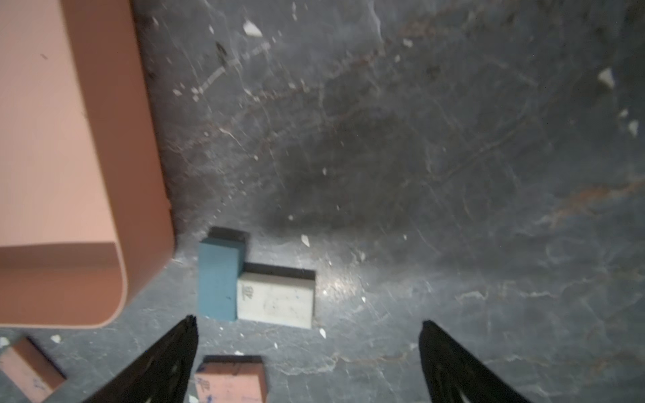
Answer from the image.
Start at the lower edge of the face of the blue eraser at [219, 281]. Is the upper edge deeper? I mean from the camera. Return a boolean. False
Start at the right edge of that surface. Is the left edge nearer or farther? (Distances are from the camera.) Farther
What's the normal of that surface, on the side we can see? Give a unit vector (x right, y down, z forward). (-0.07, 0.20, -0.98)
